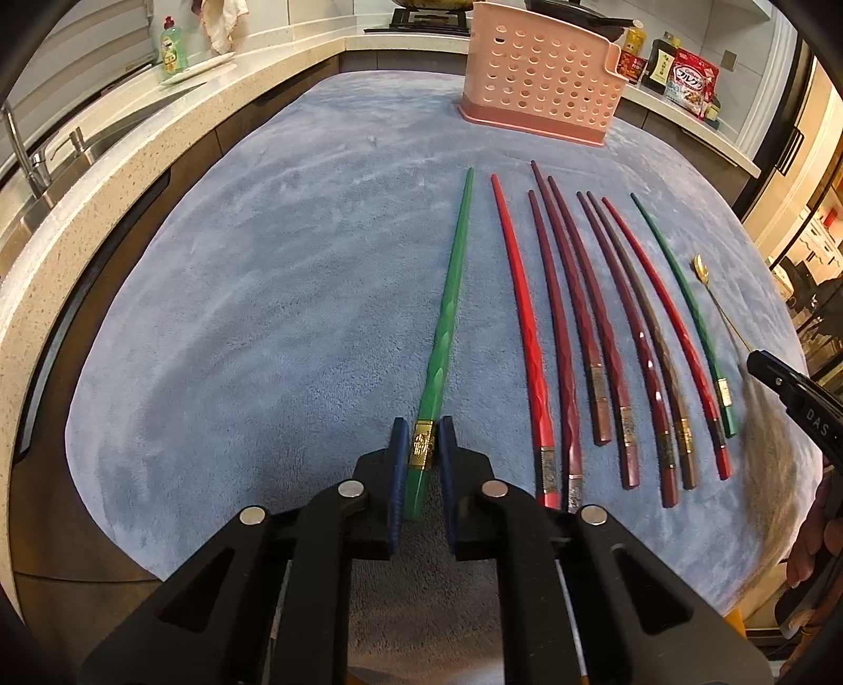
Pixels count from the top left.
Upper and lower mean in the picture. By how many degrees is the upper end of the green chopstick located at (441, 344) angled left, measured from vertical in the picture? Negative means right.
-10
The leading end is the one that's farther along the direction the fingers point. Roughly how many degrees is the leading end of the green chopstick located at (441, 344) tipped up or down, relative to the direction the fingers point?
43° up
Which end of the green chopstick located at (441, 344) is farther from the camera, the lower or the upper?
upper
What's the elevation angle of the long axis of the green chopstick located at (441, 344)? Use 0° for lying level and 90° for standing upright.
1°
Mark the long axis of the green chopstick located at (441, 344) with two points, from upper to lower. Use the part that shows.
(471, 167) and (407, 519)
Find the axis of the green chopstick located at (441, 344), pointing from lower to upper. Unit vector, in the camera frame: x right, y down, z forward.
(0.19, -0.84, 0.51)
